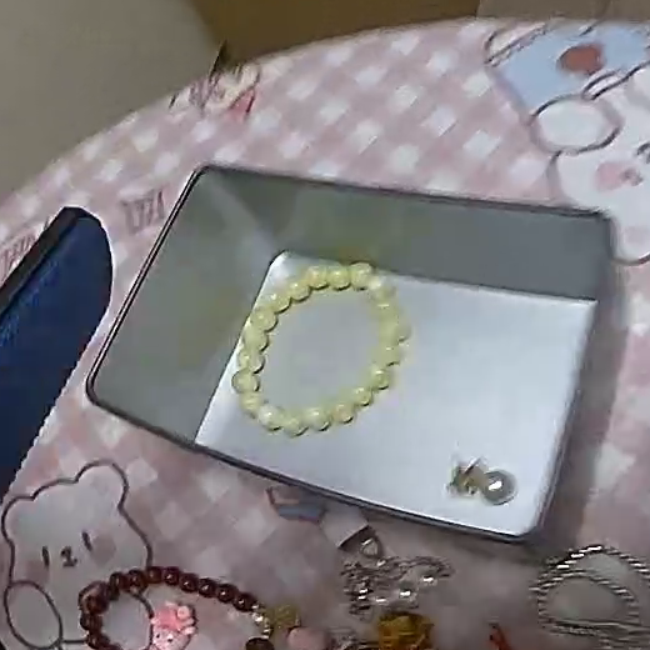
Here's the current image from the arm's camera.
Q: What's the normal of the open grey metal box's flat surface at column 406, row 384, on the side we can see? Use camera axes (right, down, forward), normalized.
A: (-0.36, -0.36, -0.86)
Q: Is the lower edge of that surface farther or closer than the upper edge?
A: Closer
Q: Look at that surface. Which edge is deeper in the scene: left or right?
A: The left edge
